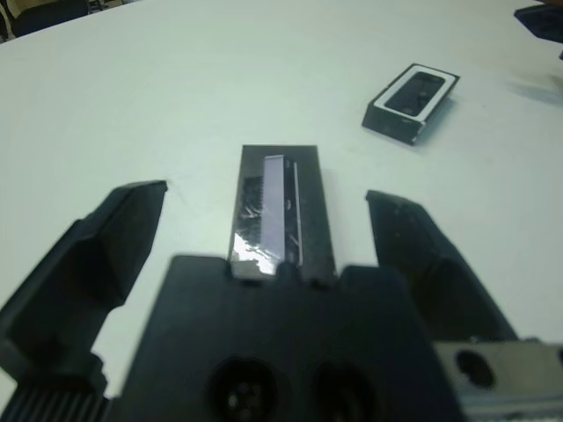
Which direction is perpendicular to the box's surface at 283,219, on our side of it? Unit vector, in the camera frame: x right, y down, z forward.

(0.02, -0.62, -0.79)

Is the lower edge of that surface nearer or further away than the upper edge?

Nearer

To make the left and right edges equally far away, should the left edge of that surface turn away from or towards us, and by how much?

Turn it away from us by 2 degrees

